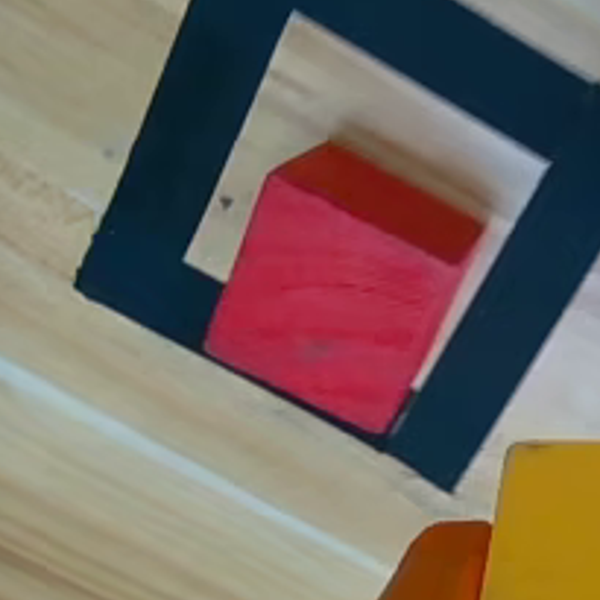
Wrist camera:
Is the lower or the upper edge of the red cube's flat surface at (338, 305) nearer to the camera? Upper.
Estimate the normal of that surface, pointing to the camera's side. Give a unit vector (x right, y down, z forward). (-0.24, 0.33, -0.91)
